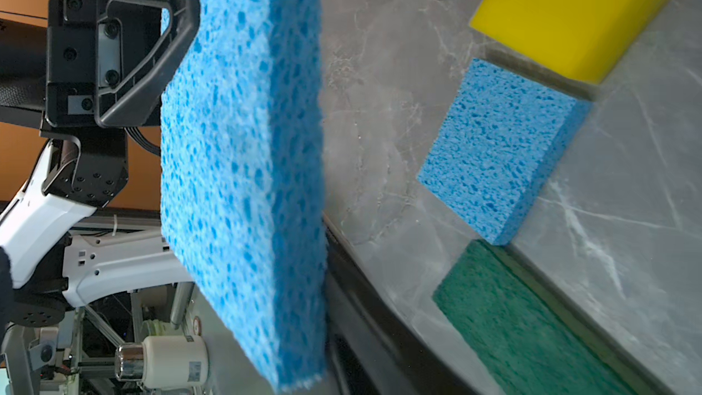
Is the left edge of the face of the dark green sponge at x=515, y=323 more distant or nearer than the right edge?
more distant

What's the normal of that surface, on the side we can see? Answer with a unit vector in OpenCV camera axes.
x=-0.75, y=-0.02, z=-0.66

